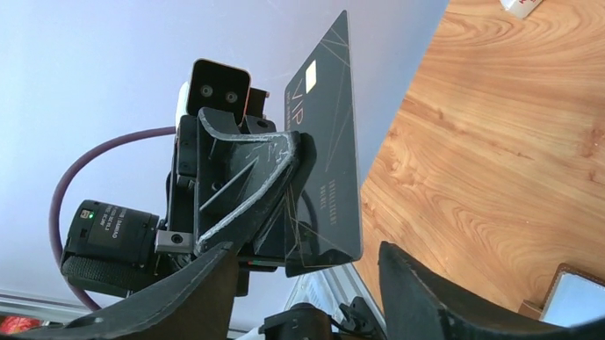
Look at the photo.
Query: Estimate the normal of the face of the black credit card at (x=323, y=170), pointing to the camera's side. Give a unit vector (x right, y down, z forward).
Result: (-0.90, -0.13, -0.42)
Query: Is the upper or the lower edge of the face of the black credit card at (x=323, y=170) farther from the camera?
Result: upper
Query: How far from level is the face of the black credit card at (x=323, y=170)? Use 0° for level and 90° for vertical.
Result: 11°
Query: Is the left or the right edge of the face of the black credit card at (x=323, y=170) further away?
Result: left
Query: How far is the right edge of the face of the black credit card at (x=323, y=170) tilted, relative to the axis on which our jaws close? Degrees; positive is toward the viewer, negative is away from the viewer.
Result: 62
